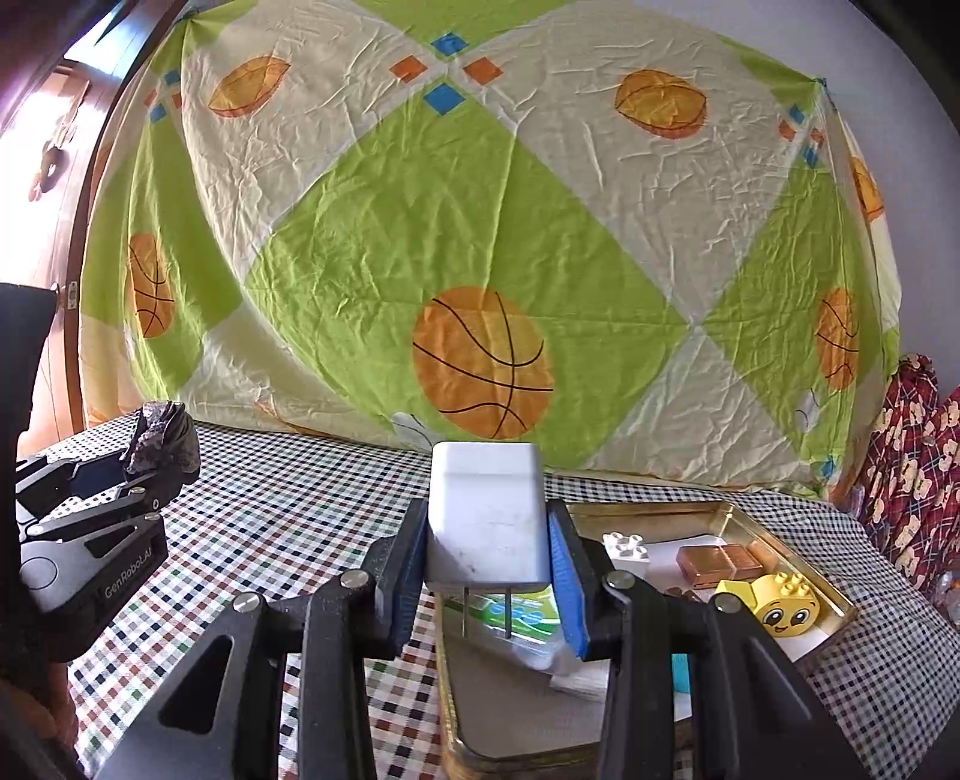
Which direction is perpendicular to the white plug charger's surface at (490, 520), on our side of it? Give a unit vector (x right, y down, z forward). [0.01, -0.61, -0.79]
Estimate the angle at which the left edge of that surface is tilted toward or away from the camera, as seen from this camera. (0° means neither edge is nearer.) 2° toward.
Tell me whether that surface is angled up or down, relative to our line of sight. Up.
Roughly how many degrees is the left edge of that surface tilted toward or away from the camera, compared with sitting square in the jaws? 1° toward.
